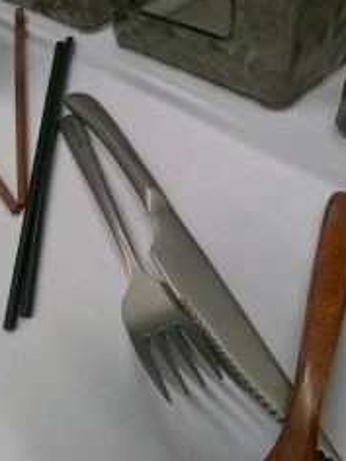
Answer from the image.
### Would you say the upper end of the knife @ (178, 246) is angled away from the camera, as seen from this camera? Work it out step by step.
Ends: upper (82, 86); lower (282, 419)
Axis, lower to upper (right, down, forward): x=-0.41, y=-0.68, z=0.61
Result: yes

